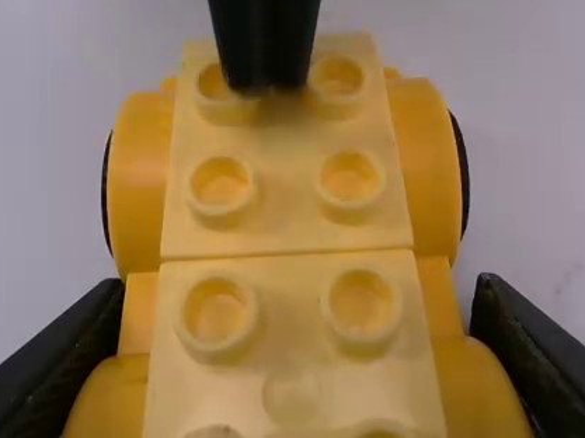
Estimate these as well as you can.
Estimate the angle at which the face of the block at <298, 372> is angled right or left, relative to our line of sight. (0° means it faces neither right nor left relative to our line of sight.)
left by 2 degrees

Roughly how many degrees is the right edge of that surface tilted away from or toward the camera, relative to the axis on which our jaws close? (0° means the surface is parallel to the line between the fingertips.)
toward by 2 degrees

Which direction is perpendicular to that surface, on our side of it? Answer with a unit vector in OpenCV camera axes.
[-0.05, -0.34, -0.94]

